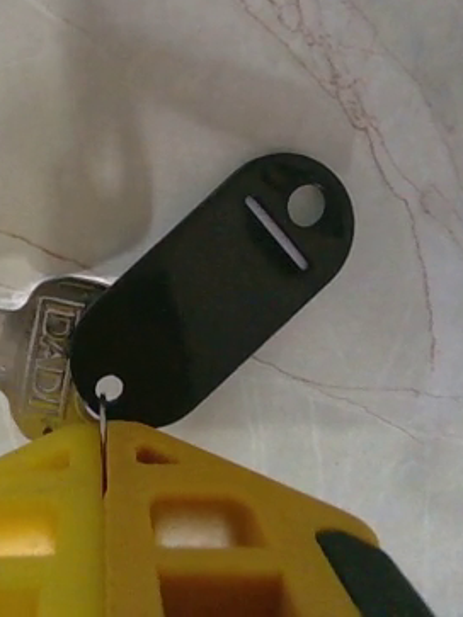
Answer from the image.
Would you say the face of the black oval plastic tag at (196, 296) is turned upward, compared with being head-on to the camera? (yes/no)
no

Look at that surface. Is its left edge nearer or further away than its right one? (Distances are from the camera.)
nearer

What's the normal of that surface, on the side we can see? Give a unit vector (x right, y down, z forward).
(0.24, 0.41, -0.88)

